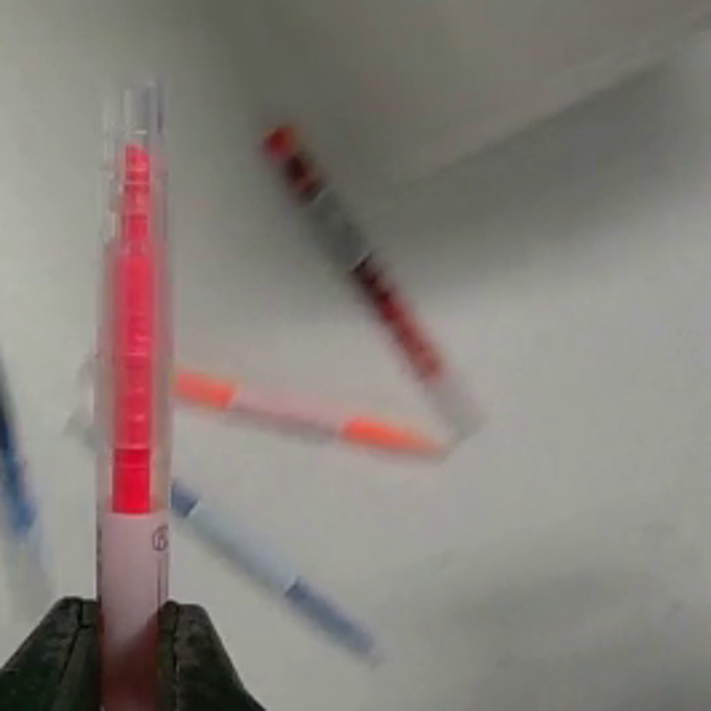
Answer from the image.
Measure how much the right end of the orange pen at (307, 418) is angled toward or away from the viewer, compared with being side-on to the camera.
away from the viewer by 28°

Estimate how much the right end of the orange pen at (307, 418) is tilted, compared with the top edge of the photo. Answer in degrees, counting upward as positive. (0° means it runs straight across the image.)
-14

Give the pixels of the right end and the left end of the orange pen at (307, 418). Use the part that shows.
(445, 452) and (172, 384)

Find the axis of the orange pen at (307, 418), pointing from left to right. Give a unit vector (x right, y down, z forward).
[0.84, 0.24, 0.49]

